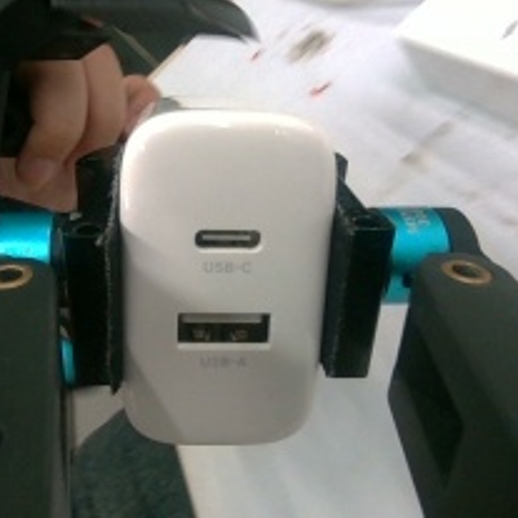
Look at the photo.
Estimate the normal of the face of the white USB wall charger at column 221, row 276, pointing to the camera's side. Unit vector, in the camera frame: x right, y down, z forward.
x=0.13, y=0.26, z=-0.96
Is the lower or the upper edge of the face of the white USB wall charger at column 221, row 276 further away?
lower
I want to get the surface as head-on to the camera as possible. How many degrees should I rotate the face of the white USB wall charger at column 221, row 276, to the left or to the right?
turn it left by 4 deg
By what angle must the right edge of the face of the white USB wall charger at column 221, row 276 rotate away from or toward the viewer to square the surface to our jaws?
turn it away from the viewer by 3 deg
